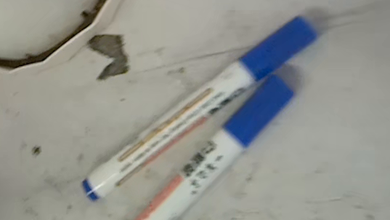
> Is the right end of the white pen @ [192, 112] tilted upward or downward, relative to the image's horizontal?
Up
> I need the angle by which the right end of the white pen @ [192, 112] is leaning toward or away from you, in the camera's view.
Toward by 5 degrees
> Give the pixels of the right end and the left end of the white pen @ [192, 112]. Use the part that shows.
[310, 23] and [85, 193]
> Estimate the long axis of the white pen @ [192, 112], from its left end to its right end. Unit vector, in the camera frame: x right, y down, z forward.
(0.79, -0.61, -0.07)
